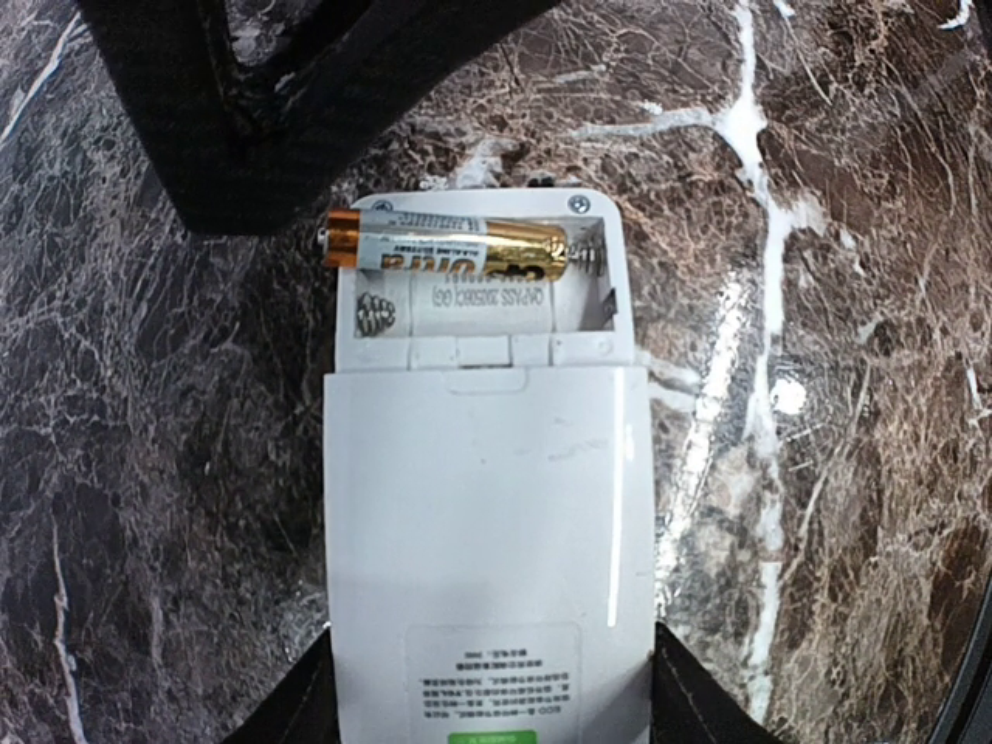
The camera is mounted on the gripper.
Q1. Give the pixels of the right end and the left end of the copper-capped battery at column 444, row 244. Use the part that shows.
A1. column 568, row 256 and column 321, row 238

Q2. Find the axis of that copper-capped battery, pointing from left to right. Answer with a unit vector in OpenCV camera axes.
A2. x=0.97, y=0.03, z=0.25

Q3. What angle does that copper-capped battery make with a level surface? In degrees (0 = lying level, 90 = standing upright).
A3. 14°.

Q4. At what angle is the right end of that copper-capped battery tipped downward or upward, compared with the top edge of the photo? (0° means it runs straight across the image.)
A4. 4° down.

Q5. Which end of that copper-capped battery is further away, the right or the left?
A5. Right.

